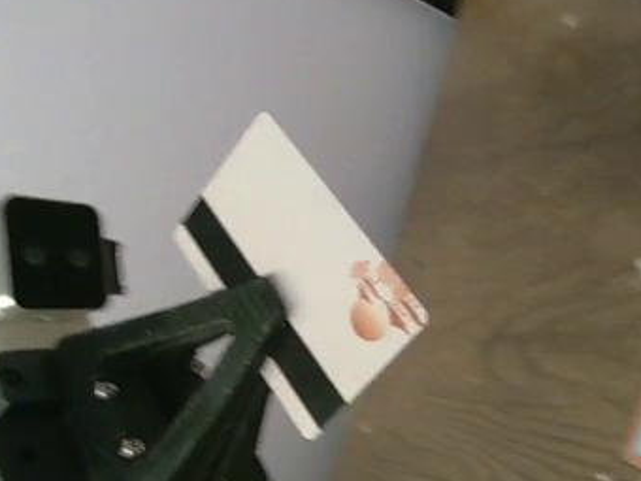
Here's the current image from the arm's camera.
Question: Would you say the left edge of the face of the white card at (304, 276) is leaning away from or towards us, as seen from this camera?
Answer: away from us

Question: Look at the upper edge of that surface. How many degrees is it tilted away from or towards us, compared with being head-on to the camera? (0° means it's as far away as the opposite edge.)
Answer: 1° away from us

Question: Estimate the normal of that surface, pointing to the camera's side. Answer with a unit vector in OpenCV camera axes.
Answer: [-0.62, -0.05, -0.78]

